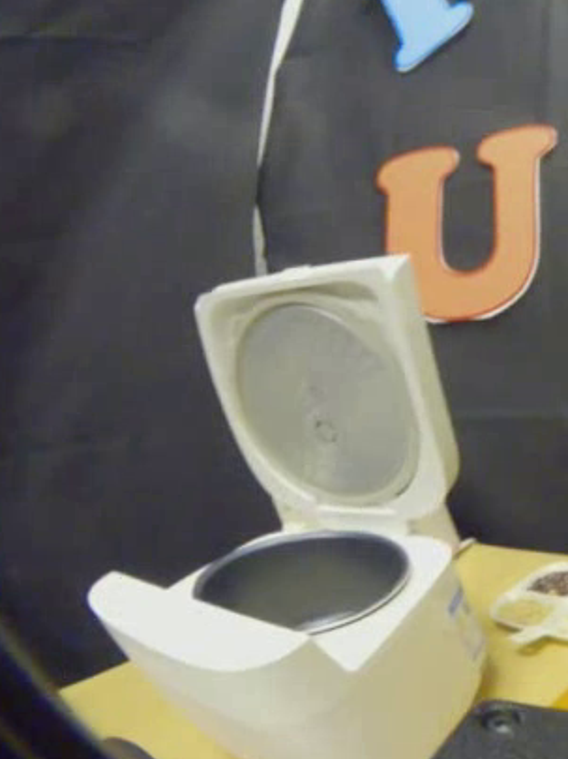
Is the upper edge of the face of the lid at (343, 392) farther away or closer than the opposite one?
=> closer
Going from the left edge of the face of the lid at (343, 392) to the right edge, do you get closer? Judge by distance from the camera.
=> yes
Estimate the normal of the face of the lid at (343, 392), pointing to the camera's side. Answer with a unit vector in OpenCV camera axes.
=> [-0.64, 0.27, -0.71]
